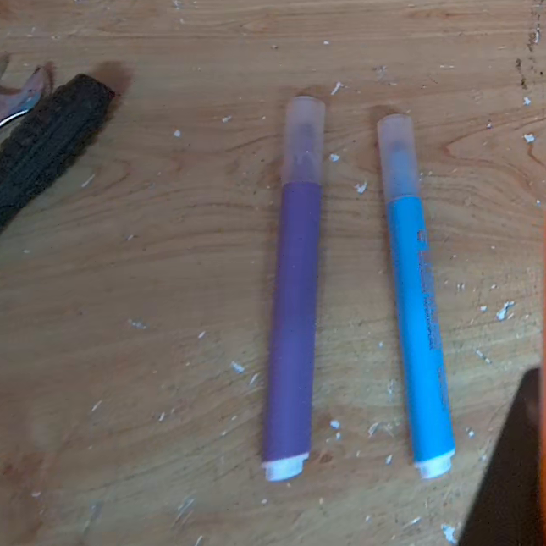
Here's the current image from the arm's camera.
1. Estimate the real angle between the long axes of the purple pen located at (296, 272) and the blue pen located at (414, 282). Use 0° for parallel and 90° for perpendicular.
6°
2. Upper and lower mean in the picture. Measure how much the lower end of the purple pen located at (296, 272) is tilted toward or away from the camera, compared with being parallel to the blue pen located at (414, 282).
0°
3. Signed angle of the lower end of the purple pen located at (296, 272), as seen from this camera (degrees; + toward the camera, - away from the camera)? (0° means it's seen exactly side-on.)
10
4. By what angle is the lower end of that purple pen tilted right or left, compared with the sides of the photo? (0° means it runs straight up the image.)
left by 4°
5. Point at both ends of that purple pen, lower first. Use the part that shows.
(283, 480) and (307, 96)
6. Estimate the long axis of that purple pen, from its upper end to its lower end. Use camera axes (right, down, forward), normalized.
(-0.01, 0.99, -0.17)
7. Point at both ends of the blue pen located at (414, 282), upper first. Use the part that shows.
(395, 114) and (436, 476)
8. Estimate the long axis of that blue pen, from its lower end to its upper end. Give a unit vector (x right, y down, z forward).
(-0.10, -0.98, 0.18)
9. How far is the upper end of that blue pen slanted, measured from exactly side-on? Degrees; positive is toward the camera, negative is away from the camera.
-8
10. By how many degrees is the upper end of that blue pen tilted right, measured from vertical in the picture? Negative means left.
-7
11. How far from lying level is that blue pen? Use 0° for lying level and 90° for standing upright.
0°
